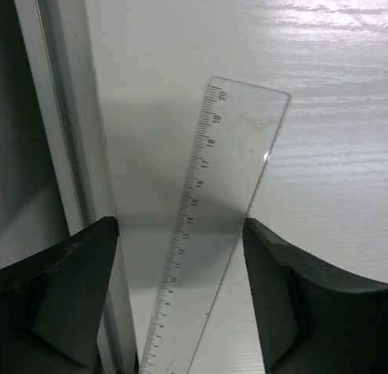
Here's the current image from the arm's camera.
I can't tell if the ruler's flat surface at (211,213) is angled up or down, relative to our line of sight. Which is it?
Down.
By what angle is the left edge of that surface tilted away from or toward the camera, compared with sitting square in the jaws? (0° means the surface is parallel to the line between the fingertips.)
3 degrees toward.
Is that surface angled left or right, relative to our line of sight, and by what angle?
7 degrees right.
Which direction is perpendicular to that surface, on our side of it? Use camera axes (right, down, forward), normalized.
[0.05, 0.48, -0.87]
